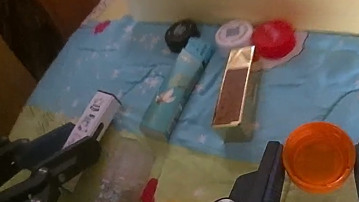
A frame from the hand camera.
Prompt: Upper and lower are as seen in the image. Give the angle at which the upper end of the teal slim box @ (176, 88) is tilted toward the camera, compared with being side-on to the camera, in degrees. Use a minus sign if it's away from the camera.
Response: -27

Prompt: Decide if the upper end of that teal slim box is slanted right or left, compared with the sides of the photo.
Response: right

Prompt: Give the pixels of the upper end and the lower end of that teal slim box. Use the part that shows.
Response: (204, 40) and (151, 138)

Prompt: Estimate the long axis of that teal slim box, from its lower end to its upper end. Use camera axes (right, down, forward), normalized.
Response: x=0.43, y=-0.81, z=0.41

